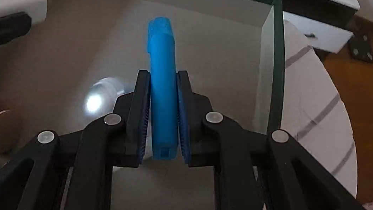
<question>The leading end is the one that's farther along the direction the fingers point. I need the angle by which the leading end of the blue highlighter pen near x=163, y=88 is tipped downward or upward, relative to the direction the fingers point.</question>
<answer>Upward by 30 degrees.</answer>
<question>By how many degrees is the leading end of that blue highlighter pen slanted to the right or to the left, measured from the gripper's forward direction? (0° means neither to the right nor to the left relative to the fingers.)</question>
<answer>To the left by 3 degrees.</answer>
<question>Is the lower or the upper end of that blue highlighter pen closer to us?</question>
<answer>The lower end.</answer>
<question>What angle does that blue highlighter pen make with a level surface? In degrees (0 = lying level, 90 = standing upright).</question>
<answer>6 degrees.</answer>
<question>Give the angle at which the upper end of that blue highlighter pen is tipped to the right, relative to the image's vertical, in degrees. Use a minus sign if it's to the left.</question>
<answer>-3</answer>
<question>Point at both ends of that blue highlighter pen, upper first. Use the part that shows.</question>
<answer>x=159, y=17 and x=167, y=159</answer>
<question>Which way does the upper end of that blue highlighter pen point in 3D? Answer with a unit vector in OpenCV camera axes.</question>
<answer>(-0.11, -0.91, 0.39)</answer>
